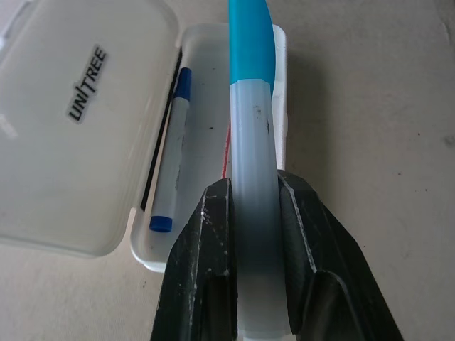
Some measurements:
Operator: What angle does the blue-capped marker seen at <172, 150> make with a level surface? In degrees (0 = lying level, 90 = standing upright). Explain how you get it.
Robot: Ends: lower <159, 232>; upper <186, 67>
Axis, upper to lower (right, down, forward): [-0.07, 0.91, -0.40]
Up: [-0.02, -0.46, -0.89]
Result: 3 deg
